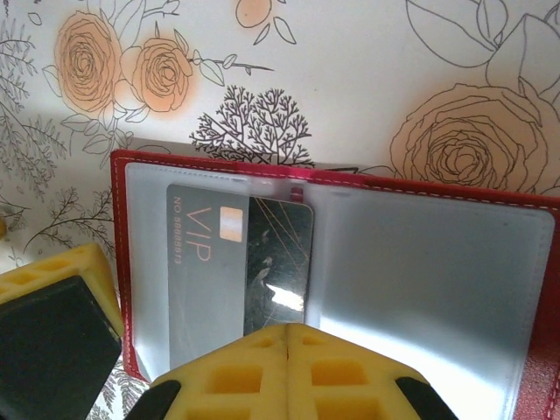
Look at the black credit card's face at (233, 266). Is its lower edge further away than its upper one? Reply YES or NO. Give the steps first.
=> Normal (right, down, forward): [-0.43, 0.19, -0.88]
Result: YES
